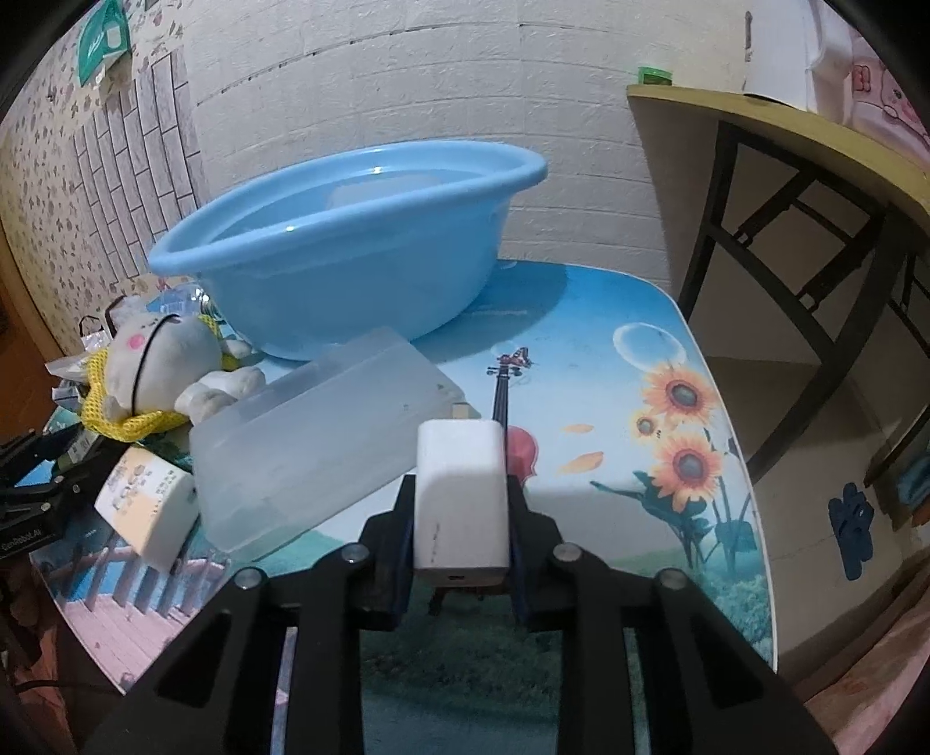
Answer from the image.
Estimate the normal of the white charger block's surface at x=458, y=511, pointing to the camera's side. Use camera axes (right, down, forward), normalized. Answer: x=-0.05, y=-0.67, z=-0.74
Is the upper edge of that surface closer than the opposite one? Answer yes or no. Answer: no
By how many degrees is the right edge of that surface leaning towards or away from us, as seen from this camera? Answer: towards by 4°
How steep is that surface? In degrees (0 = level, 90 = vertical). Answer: 5°
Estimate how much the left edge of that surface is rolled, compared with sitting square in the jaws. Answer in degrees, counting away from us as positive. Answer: 3
